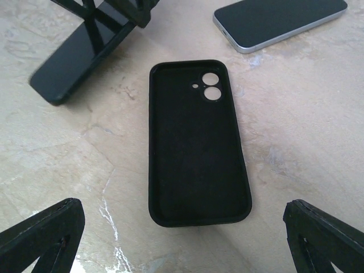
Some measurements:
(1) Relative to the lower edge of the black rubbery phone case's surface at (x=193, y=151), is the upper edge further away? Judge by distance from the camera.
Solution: yes
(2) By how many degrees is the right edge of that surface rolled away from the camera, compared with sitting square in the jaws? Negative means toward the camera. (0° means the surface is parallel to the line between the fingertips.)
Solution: 1
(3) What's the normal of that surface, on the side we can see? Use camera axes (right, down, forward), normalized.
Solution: [0.00, -0.42, -0.91]
